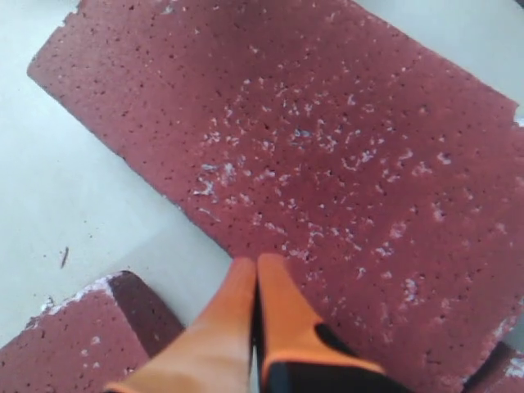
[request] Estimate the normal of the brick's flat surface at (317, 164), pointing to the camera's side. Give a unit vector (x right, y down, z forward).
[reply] [-0.17, -0.12, -0.98]
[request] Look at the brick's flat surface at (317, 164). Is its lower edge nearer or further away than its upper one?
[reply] Nearer.
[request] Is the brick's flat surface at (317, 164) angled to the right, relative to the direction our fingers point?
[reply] No.
